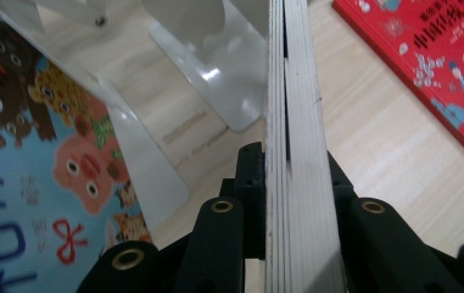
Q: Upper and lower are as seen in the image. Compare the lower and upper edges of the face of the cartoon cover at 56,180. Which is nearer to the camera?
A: The lower edge.
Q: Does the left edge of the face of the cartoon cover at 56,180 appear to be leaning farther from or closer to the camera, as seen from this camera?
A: Closer to the camera.
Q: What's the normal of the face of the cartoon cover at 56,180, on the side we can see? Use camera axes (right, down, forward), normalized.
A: x=0.92, y=-0.38, z=-0.09
